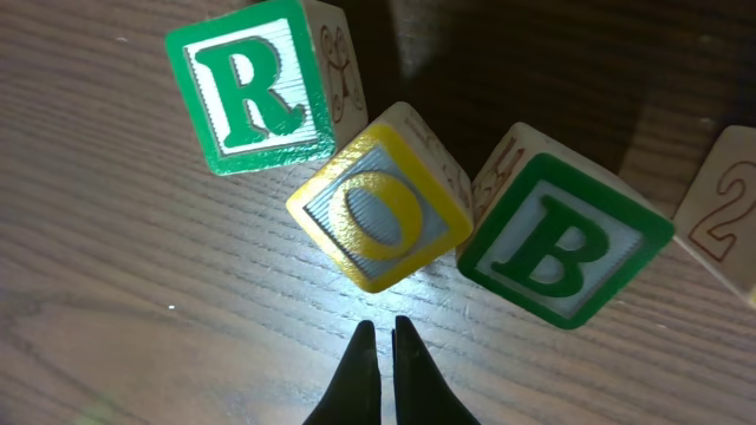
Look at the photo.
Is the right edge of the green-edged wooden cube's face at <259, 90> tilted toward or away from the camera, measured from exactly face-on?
Toward the camera
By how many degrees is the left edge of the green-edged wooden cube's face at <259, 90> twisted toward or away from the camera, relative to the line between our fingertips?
10° away from the camera
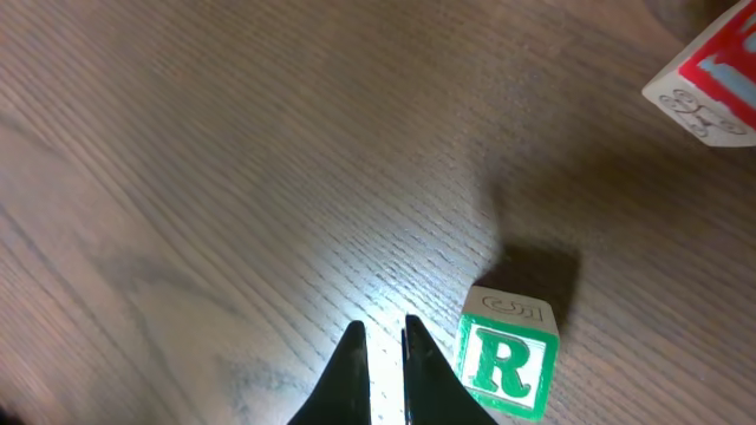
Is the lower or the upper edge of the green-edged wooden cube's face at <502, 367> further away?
The lower edge
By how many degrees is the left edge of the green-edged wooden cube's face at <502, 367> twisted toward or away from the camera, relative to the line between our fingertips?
19° away from the camera
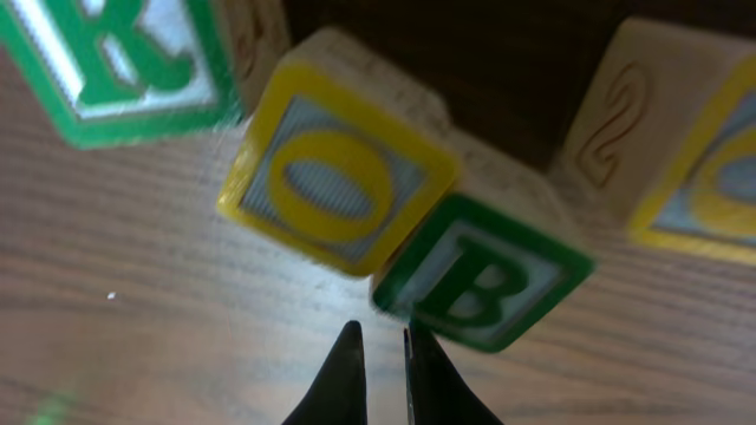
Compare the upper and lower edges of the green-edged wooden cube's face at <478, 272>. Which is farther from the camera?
The lower edge
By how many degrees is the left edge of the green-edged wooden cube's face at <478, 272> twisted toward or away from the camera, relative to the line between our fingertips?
4° away from the camera
